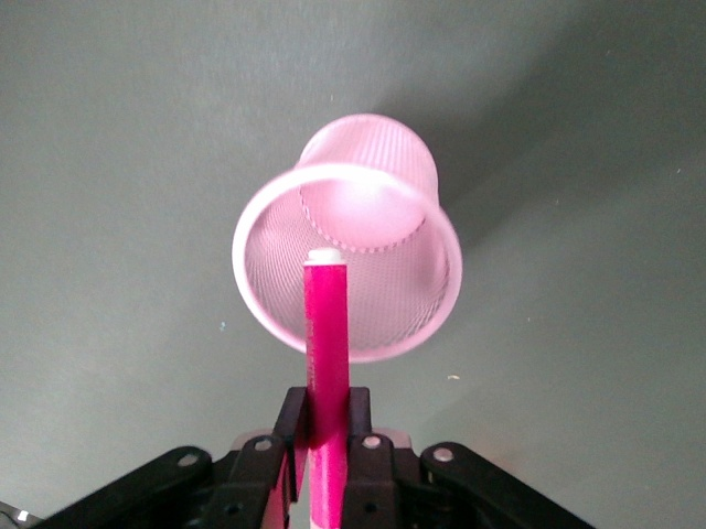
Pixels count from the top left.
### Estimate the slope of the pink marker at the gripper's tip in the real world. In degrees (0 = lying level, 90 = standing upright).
28°

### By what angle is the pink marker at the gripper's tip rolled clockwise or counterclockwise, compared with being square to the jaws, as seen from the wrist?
0°

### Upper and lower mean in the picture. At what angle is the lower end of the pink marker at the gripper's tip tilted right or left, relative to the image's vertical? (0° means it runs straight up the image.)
Right by 1°

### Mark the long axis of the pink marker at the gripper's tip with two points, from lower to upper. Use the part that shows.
(331, 528) and (324, 248)

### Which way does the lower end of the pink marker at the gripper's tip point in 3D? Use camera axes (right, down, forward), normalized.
x=0.02, y=1.00, z=0.05

